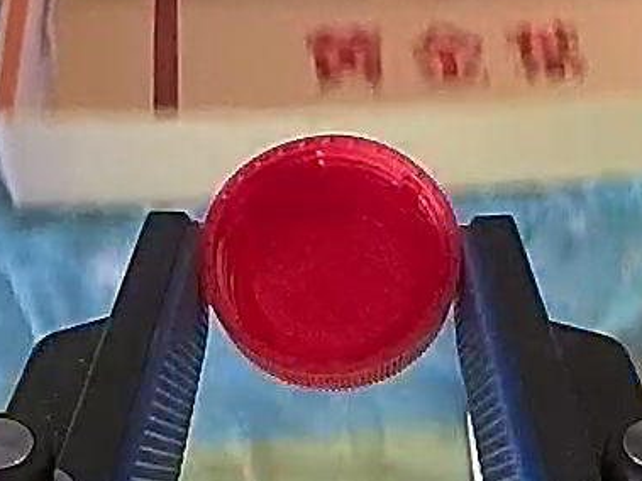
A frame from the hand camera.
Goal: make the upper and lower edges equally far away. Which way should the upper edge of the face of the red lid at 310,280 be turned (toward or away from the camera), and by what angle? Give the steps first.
Normal (right, down, forward): x=0.02, y=-0.36, z=-0.93
Result: Turn it toward the camera by 19 degrees
